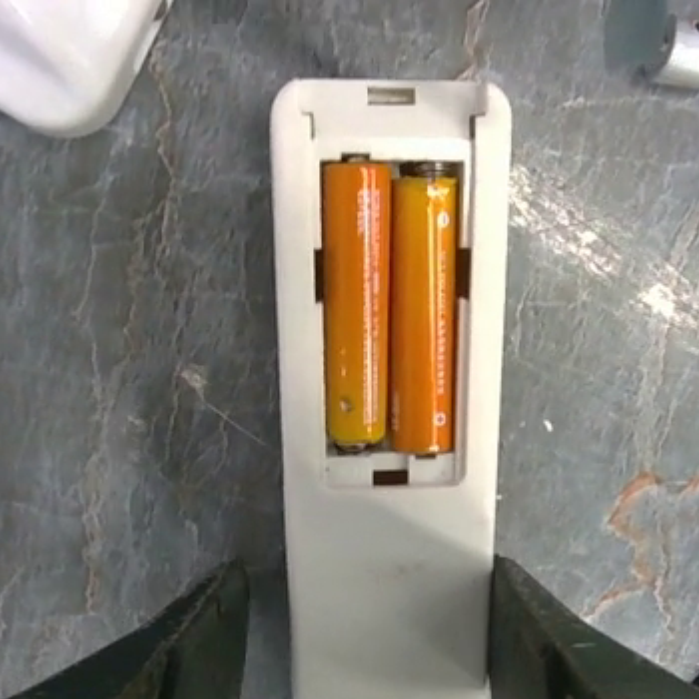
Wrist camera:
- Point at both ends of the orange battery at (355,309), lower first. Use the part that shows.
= (353,450) and (357,159)
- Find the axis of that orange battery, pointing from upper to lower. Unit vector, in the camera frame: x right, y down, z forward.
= (-0.02, 0.99, 0.13)
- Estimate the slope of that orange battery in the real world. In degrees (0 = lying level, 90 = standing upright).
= 0°.
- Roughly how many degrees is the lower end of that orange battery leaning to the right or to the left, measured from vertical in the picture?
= Left by 1°.
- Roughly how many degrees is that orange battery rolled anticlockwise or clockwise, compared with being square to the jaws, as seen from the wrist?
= Clockwise by 2°.
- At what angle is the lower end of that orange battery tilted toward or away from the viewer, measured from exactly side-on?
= Away by 5°.
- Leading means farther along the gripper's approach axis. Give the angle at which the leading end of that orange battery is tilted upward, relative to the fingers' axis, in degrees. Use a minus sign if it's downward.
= 57
